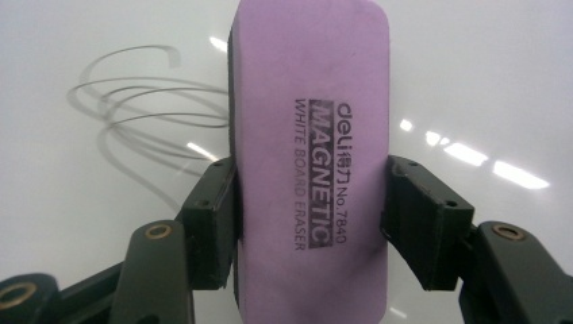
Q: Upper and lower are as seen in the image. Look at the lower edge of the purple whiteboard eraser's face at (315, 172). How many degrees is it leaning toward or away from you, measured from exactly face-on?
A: 8 deg away from me.
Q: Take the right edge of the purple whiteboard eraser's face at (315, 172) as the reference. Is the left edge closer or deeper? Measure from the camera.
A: Closer.
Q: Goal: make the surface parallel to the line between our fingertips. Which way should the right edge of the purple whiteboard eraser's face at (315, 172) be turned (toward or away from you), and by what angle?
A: Turn it 11 deg toward me.
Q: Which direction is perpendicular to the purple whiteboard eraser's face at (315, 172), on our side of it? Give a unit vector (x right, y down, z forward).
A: [0.20, 0.10, -0.97]
